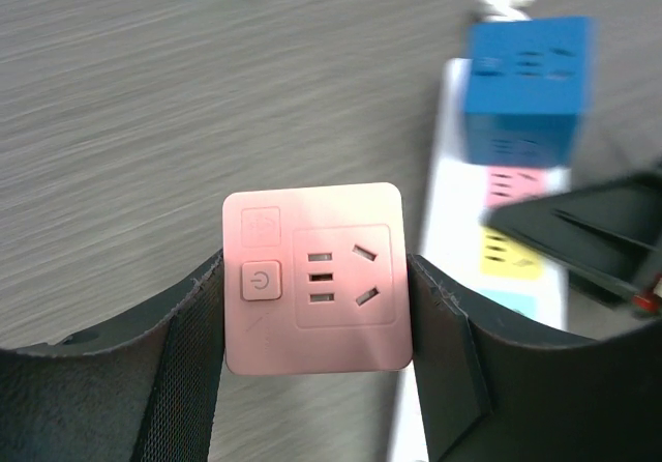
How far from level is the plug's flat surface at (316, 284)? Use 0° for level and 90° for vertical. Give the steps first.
Normal (right, down, forward): x=-0.03, y=-0.12, z=-0.99
Up: x=0.09, y=-0.30, z=-0.95
Result: 13 degrees.
